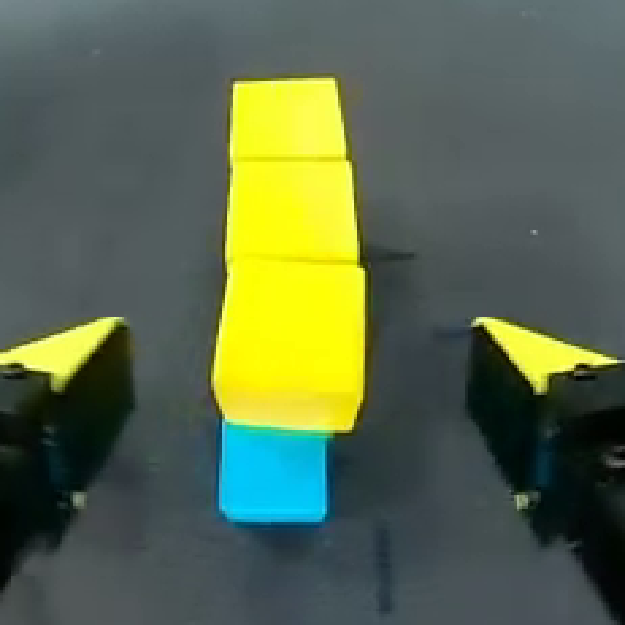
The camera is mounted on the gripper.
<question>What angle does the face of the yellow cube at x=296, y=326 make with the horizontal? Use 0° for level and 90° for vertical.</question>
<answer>3 degrees.</answer>
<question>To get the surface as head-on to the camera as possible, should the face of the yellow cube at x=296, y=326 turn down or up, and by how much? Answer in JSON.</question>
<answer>{"turn": "down", "degrees": 22}</answer>
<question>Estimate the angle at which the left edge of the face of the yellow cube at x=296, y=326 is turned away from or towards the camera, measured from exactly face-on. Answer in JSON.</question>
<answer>{"direction": "away", "degrees": 3}</answer>
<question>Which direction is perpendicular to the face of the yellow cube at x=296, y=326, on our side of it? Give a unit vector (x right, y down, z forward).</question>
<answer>(-0.02, -0.40, -0.92)</answer>
